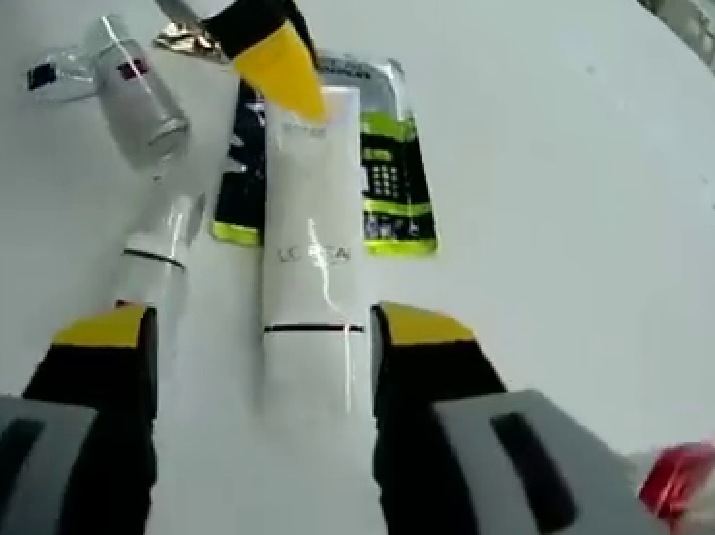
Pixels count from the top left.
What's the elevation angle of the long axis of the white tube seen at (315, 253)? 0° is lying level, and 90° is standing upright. 4 degrees
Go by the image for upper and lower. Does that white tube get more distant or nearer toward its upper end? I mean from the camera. more distant
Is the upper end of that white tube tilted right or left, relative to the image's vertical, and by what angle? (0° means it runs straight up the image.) left by 1 degree
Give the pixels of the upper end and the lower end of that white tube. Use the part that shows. (309, 89) and (315, 416)
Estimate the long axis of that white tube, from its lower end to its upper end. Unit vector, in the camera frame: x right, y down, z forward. x=-0.08, y=-0.90, z=0.44
